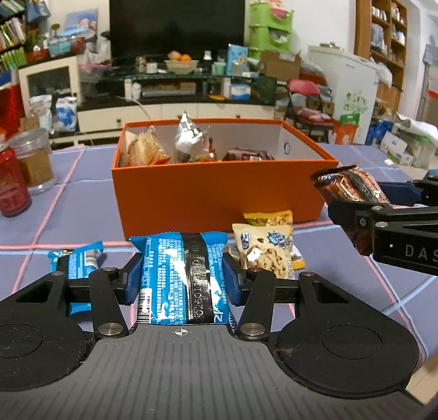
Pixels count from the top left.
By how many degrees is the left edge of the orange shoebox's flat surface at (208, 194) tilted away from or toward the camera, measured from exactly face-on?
15 deg toward
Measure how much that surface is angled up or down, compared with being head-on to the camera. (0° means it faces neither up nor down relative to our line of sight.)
35 deg down
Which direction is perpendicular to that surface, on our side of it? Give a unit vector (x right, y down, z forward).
(0.24, 0.61, -0.76)
